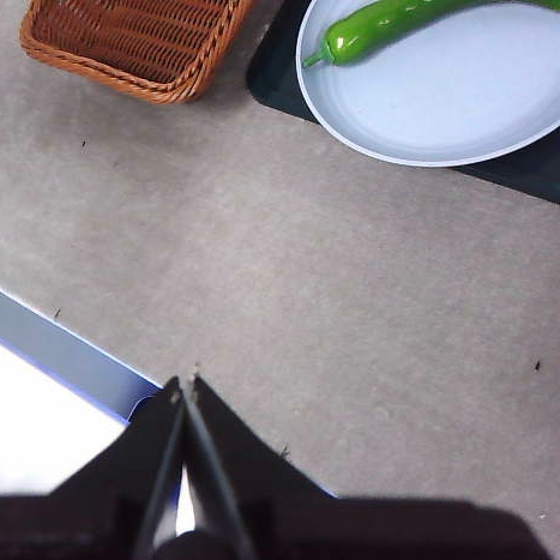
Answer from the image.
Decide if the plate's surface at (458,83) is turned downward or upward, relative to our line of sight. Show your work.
Normal (right, down, forward): [-0.23, -0.26, -0.94]
Result: Up
